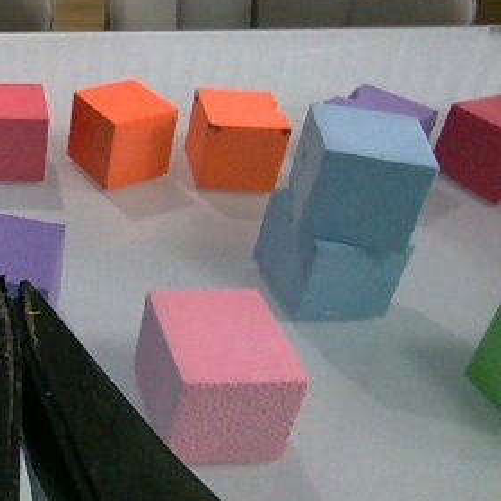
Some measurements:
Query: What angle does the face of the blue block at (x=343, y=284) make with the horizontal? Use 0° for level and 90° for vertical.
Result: 89°.
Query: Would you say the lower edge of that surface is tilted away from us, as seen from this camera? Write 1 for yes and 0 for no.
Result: 1
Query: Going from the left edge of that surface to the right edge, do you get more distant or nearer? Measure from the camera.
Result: More distant.
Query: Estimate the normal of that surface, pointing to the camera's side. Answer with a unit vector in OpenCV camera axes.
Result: (0.32, 0.64, -0.69)
